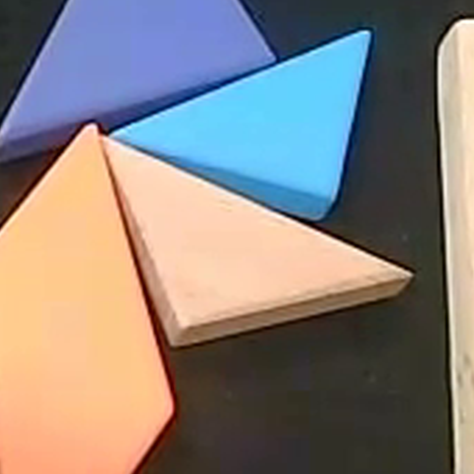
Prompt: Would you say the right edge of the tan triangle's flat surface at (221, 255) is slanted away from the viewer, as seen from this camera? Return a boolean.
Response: True

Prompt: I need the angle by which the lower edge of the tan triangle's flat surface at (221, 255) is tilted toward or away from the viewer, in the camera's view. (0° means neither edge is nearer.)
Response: 28° toward the viewer

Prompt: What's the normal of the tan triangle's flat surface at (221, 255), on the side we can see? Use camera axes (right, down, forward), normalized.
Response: (0.27, -0.46, -0.85)

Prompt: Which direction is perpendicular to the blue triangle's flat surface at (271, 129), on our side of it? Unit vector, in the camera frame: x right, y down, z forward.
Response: (0.23, -0.47, -0.85)

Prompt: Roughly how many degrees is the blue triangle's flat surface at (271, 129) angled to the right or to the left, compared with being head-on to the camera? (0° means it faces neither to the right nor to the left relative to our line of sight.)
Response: 17° to the right

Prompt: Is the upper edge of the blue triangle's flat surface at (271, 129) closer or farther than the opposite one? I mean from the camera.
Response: Farther

